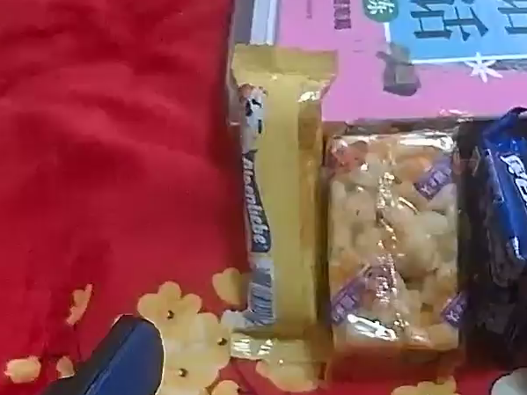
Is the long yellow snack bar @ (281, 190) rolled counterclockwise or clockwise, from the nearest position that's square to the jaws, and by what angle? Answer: 4° counterclockwise
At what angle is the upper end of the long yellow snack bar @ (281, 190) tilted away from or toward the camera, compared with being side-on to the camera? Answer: 3° away
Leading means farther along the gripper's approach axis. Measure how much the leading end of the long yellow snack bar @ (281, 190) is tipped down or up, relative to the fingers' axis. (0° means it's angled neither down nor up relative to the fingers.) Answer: 70° up
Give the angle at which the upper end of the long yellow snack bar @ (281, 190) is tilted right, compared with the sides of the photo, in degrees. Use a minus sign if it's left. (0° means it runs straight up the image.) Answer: -3
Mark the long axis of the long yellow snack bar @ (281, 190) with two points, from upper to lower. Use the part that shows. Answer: (276, 44) and (292, 335)
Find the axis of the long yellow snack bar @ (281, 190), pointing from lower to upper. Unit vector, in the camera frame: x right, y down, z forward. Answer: x=-0.05, y=-1.00, z=0.04
